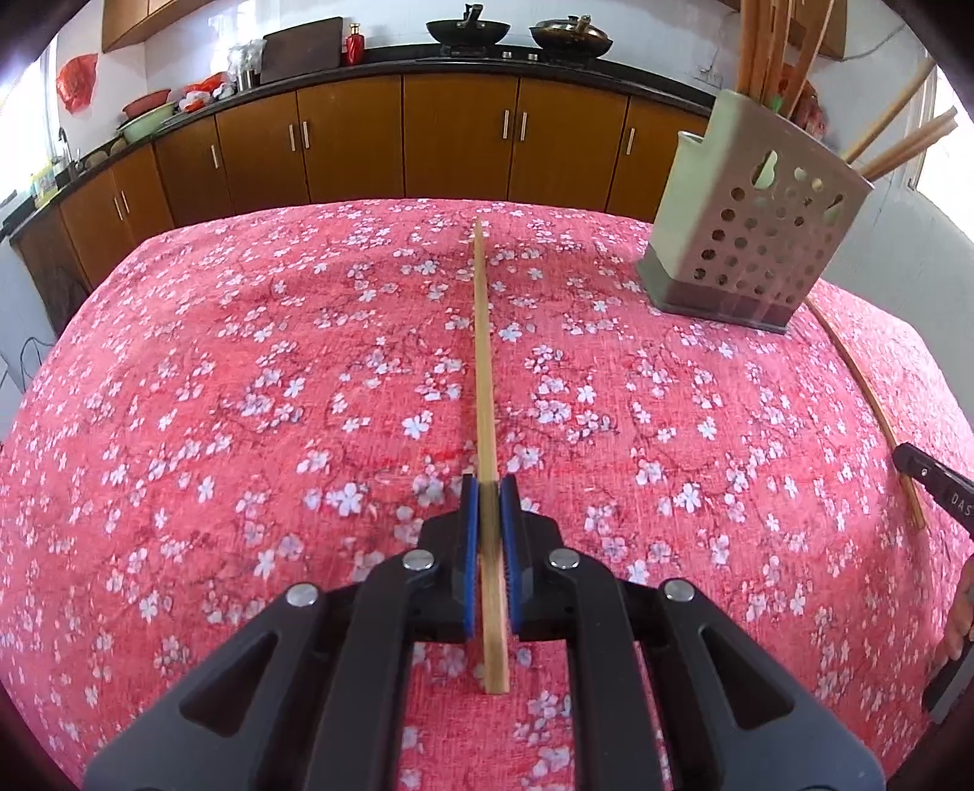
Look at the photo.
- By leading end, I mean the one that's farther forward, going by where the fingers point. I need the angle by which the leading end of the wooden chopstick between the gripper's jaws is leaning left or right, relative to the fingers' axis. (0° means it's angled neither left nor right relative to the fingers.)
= 2° left
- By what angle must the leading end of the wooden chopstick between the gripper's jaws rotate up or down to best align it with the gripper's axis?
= turn it 35° down
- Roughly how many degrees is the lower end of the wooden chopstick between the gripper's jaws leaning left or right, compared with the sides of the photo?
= 2° right
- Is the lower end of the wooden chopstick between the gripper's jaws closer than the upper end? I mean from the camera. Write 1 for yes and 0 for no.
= 1
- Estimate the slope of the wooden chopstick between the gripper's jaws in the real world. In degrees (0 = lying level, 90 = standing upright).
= 1°
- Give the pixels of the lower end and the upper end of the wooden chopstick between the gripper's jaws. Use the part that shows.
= [496, 693] and [478, 218]
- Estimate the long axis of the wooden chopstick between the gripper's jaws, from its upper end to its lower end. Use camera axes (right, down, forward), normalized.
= (0.03, 0.77, -0.64)
